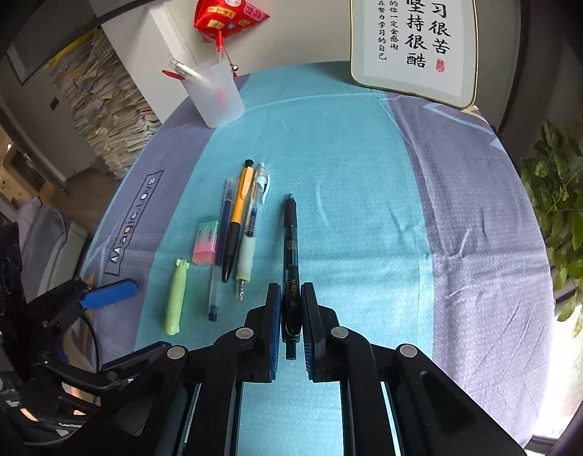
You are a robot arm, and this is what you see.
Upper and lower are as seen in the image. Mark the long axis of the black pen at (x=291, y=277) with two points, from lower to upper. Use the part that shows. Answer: (x=292, y=360) and (x=290, y=194)
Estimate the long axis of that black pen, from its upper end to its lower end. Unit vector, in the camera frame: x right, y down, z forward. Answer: (0.01, 0.65, -0.76)
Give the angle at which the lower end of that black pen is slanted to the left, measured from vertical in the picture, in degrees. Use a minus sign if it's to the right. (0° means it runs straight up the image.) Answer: -1
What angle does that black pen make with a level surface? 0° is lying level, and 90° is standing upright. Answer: 19°
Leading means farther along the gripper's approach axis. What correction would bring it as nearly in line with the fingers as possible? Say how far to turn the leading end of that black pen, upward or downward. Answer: turn it down by 26°
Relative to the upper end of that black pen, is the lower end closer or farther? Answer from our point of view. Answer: closer
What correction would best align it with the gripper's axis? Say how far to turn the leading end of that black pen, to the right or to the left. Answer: 0°
